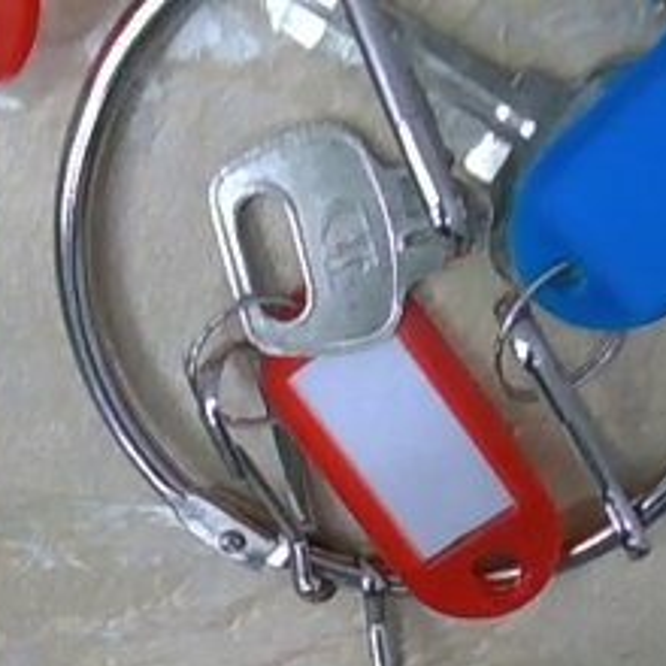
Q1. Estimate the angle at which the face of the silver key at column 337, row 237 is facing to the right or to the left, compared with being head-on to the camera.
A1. 10 degrees left

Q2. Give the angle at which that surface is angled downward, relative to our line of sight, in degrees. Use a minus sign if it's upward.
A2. 17

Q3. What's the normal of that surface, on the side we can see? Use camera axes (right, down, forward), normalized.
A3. x=-0.17, y=0.35, z=-0.92

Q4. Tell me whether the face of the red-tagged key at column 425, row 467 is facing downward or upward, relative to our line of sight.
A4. down

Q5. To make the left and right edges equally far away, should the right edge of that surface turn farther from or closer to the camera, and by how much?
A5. turn it 5 degrees farther from the camera

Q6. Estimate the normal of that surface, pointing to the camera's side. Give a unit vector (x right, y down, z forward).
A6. x=-0.15, y=0.22, z=-0.97

